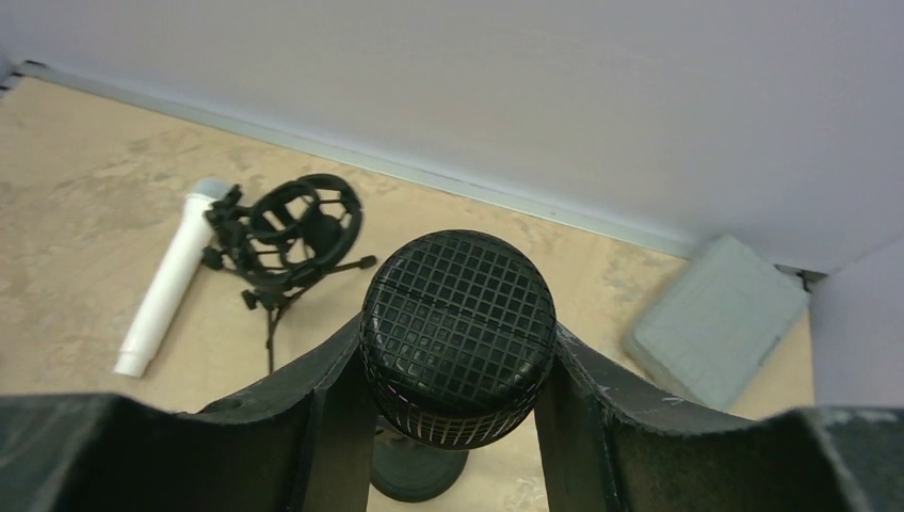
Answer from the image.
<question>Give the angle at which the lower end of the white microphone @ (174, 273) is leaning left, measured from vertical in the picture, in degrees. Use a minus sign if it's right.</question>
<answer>23</answer>
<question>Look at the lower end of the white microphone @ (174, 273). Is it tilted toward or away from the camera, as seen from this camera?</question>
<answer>Toward the camera</answer>
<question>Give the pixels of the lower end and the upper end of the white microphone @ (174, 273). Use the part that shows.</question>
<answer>(131, 376) and (215, 178)</answer>
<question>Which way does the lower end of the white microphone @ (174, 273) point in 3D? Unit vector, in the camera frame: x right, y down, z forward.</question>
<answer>(-0.17, 0.91, -0.39)</answer>
